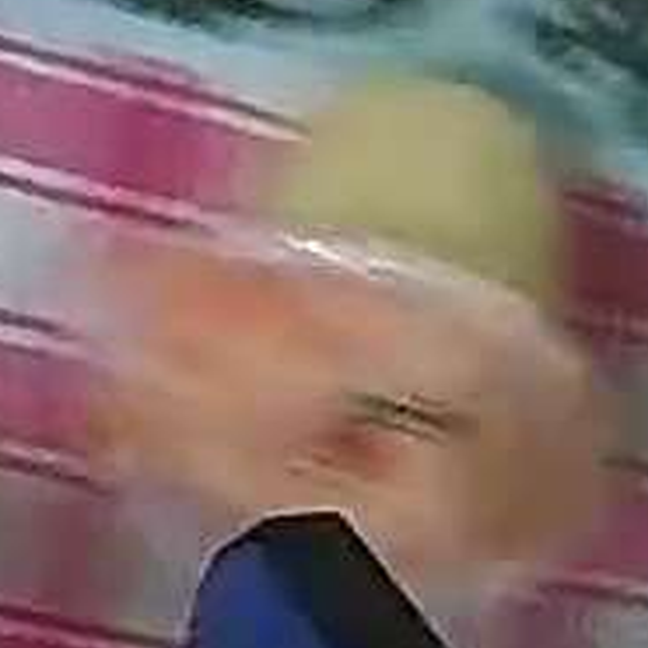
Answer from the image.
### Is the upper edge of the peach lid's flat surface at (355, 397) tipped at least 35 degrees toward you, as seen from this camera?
yes

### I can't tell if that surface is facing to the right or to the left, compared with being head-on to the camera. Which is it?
to the left

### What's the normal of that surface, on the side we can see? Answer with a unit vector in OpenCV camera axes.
[-0.18, 0.69, -0.70]

